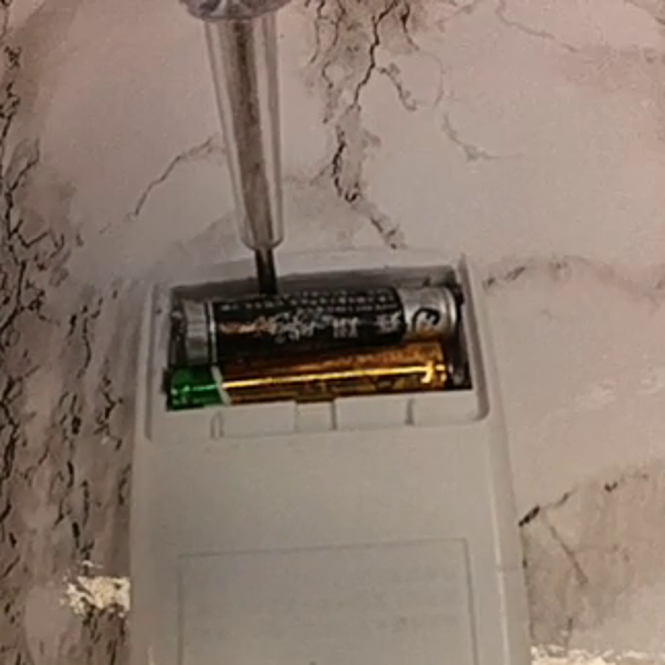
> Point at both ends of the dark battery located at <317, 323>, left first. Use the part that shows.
<177, 337> and <458, 313>
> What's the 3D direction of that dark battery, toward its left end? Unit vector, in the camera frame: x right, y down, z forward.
[-1.00, 0.08, 0.02]
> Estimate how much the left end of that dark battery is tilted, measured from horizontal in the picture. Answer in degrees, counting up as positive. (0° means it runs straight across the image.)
-5
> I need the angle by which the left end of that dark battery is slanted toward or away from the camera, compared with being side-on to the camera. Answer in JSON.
{"direction": "away", "degrees": 3}
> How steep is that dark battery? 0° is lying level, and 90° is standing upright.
3°
